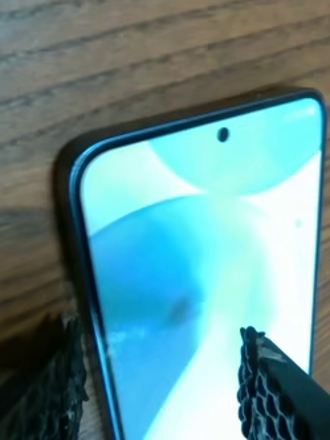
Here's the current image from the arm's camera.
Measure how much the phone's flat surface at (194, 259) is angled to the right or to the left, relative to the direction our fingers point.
Right by 34°
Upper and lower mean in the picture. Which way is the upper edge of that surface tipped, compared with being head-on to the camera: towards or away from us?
Towards
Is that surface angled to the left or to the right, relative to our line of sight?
Right
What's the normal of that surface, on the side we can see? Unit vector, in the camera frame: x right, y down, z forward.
[0.55, 0.31, -0.77]
